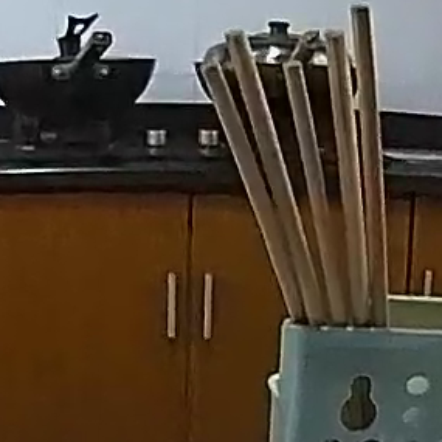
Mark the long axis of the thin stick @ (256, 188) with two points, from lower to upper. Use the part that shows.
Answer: (300, 322) and (208, 56)
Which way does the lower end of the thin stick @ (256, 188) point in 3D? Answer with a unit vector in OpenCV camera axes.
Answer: (0.31, 0.84, 0.44)
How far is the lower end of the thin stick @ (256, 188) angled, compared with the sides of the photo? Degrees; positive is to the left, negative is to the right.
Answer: -19
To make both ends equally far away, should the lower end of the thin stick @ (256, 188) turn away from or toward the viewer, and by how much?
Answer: turn it 26° toward the viewer
